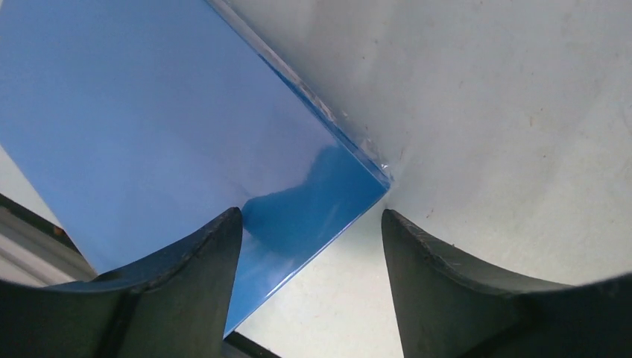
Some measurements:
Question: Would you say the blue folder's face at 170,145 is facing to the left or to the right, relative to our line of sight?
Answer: To the left

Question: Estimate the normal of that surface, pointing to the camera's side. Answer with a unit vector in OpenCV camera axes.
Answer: [-0.31, 0.17, -0.94]

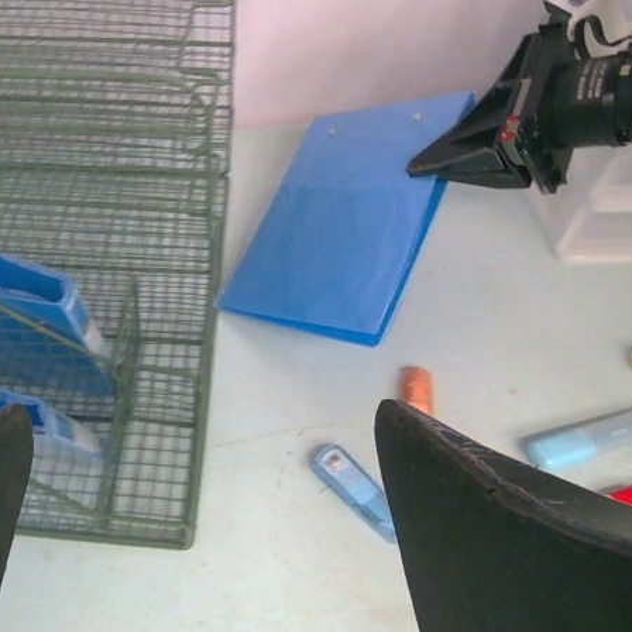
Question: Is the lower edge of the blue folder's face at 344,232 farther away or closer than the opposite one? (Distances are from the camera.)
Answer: Closer

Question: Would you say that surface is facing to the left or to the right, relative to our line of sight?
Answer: To the left

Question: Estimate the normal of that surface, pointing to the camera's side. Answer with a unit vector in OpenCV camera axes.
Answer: [-0.45, -0.55, -0.71]

